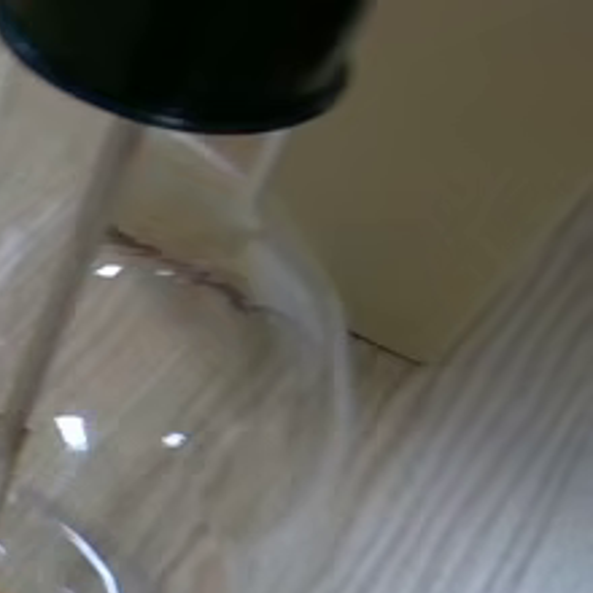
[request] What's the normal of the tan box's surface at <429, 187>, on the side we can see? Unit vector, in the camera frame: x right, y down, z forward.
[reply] (-0.25, 0.45, -0.86)
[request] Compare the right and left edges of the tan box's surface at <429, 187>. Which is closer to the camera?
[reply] Right
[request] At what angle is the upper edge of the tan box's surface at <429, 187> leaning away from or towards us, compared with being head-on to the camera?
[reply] 23° towards
